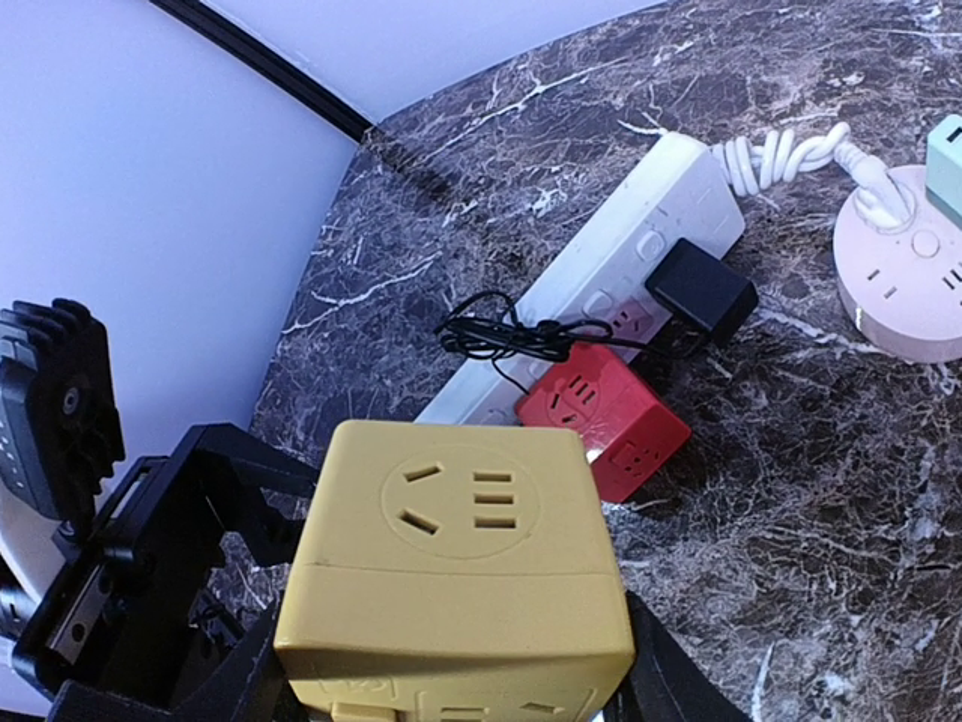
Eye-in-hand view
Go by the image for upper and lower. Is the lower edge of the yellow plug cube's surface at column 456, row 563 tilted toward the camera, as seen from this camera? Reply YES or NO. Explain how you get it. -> Normal (right, down, forward): (0.10, -0.85, -0.52)
Result: YES
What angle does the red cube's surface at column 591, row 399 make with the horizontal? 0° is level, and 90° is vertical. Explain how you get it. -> Normal (right, down, forward): (-0.62, -0.35, -0.70)
Up: (-0.63, -0.36, -0.69)
Result: 1°
